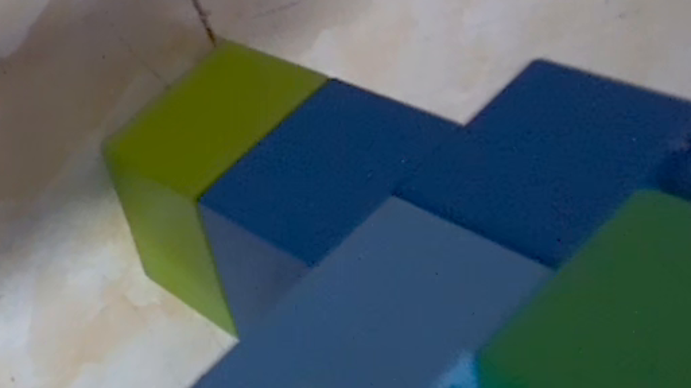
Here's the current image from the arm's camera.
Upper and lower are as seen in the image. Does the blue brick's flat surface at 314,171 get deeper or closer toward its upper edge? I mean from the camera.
Deeper.
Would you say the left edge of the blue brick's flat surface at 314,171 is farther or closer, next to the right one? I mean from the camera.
Farther.
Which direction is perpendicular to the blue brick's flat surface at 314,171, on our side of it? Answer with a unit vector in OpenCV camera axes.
(-0.19, -0.62, -0.76)
